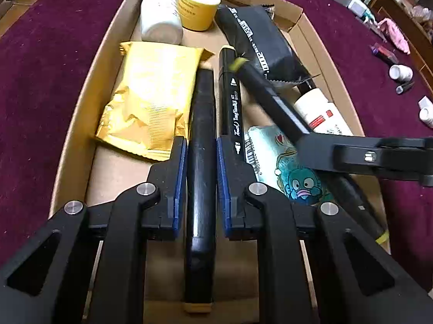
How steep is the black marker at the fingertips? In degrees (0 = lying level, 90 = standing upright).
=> 1 degree.
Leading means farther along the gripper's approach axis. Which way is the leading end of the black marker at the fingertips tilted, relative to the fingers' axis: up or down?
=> Up.
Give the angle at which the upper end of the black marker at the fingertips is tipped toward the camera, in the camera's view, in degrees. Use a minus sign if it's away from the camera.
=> -22
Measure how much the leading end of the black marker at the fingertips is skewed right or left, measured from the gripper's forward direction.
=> 2 degrees right.
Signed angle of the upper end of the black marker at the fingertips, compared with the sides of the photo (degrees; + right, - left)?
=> 2
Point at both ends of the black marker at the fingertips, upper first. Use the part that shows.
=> (x=204, y=67) and (x=197, y=314)
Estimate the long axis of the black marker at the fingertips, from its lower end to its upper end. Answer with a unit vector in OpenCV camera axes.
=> [-0.01, -0.92, 0.40]
